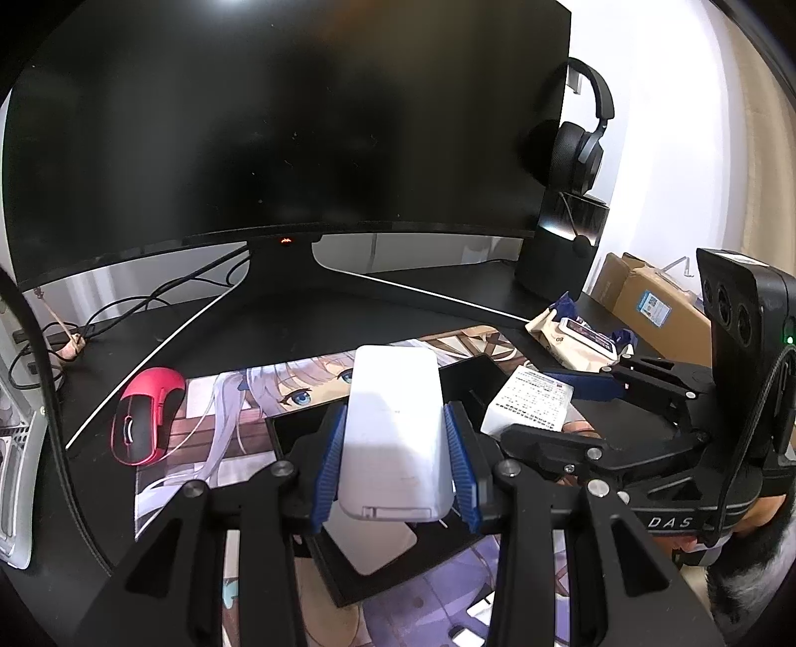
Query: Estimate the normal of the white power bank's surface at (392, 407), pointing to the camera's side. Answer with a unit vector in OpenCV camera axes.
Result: x=0.03, y=-0.79, z=-0.61
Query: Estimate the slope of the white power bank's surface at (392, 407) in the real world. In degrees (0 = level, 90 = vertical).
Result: 5 degrees
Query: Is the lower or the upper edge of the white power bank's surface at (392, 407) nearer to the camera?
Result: Lower
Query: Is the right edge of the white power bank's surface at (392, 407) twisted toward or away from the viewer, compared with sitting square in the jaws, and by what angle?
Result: Away by 1 degree
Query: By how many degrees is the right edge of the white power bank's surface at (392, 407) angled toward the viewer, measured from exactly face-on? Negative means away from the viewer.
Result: -1
